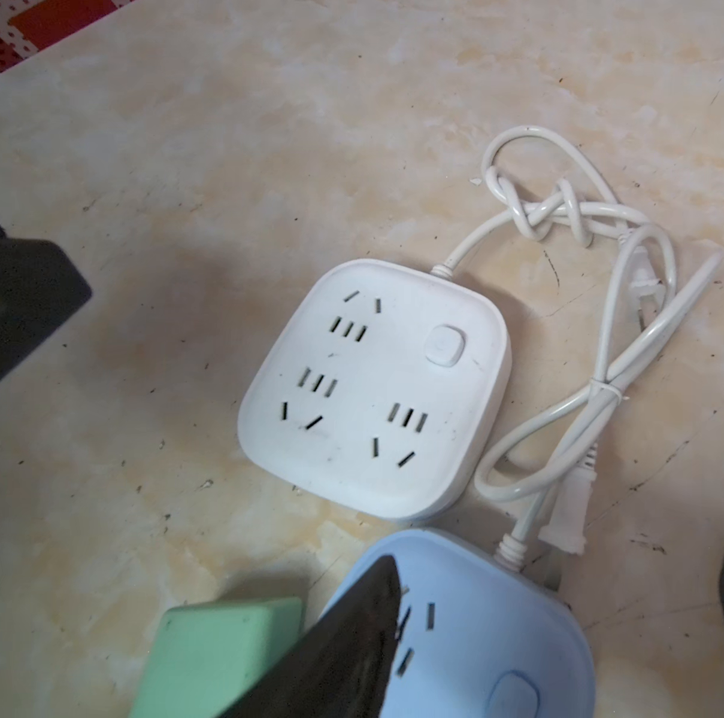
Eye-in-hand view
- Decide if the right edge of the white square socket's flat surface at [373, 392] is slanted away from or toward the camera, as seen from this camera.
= Toward
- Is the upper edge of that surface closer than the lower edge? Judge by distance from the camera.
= No
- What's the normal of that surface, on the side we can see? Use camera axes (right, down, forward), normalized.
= (-0.39, -0.37, -0.84)
